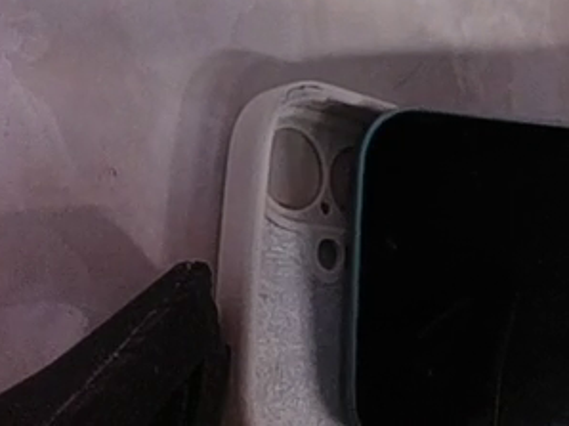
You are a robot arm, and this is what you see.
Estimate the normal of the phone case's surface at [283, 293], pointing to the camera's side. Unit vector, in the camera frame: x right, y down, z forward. (0.60, -0.07, -0.80)
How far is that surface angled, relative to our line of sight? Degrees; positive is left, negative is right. -36
